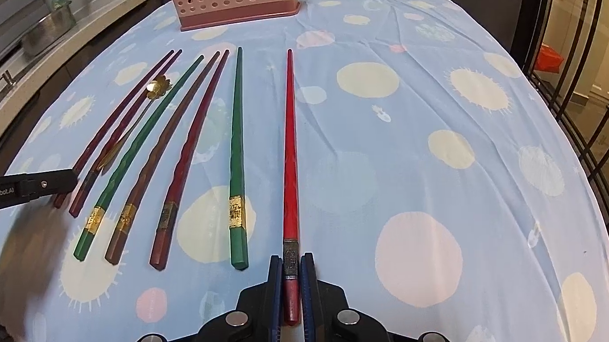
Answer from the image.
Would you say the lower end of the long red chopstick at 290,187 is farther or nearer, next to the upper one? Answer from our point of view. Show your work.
Ends: lower 291,325; upper 289,49
Axis, upper to lower (right, down, forward): x=0.04, y=0.75, z=-0.66
Result: nearer
